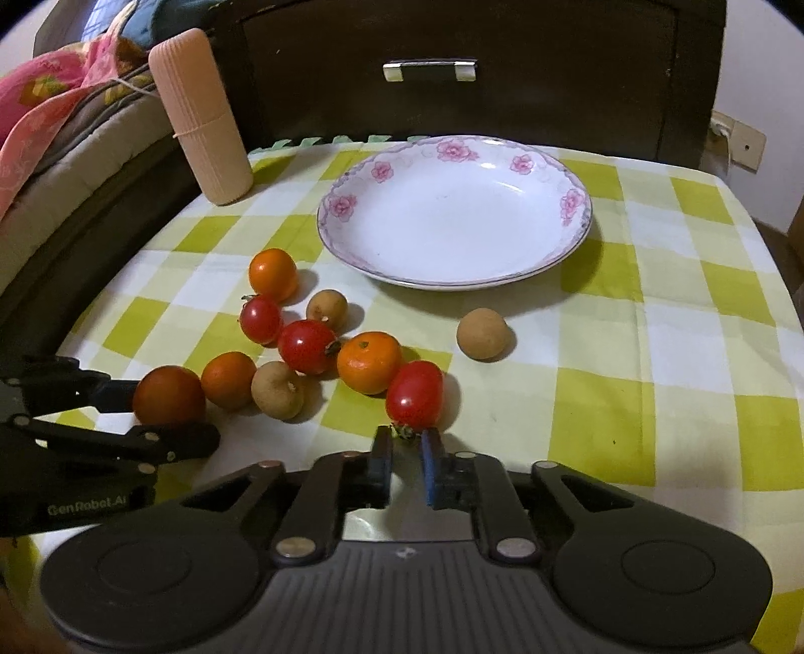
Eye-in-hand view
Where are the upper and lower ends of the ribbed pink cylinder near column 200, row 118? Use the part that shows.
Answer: column 171, row 38 and column 235, row 200
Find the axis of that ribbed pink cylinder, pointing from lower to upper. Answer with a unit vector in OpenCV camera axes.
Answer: (-0.11, -0.60, -0.79)
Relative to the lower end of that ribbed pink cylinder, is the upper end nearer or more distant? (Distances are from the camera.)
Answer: Nearer.
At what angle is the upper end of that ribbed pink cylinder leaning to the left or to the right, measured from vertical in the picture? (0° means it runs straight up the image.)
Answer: 22° left.
